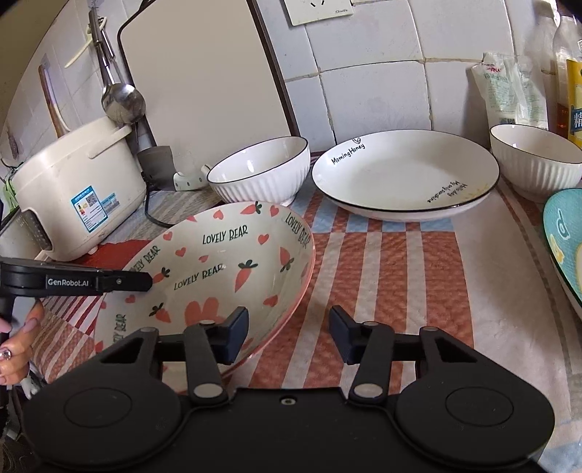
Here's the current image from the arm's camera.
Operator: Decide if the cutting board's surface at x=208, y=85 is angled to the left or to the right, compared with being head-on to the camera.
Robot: To the left
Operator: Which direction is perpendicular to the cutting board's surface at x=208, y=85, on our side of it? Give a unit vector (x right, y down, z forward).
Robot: (-0.32, 0.54, -0.78)
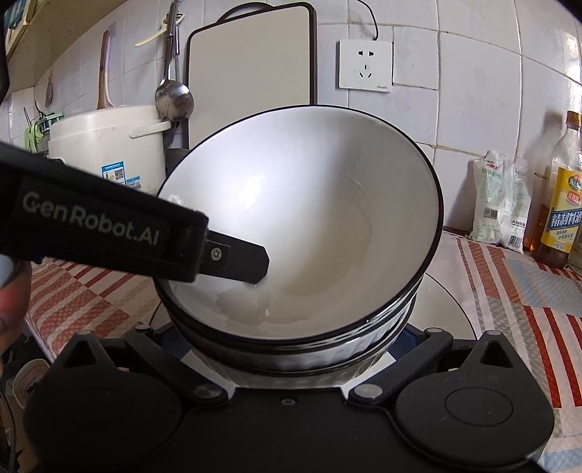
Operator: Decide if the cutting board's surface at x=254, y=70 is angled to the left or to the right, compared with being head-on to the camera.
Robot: To the left
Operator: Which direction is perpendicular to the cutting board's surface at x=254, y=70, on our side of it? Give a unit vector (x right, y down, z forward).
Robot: (-0.41, 0.40, -0.82)
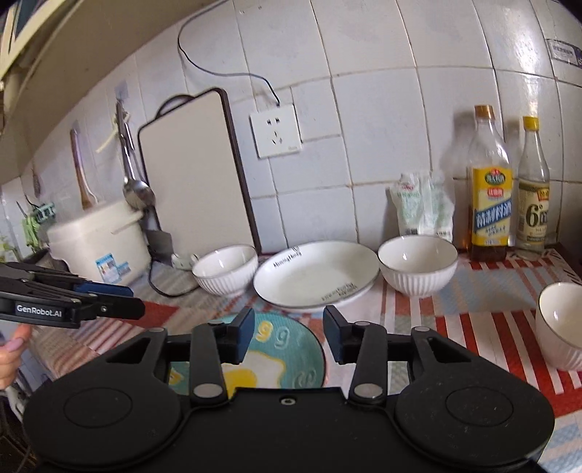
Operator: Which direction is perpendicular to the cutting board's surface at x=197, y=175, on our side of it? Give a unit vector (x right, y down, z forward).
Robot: (-0.34, 0.30, -0.89)
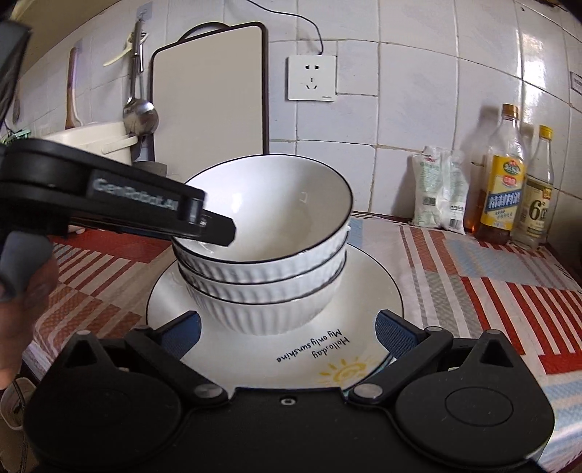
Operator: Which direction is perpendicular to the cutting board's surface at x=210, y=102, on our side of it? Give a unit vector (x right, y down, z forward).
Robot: (-0.24, 0.40, -0.88)
